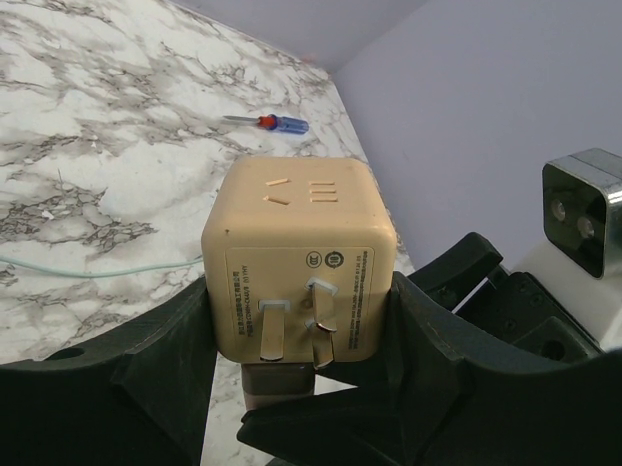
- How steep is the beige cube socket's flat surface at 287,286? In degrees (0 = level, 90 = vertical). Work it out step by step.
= Normal (right, down, forward): (0.05, 0.48, -0.87)
Up: (0.74, -0.38, -0.56)
Result: 70°
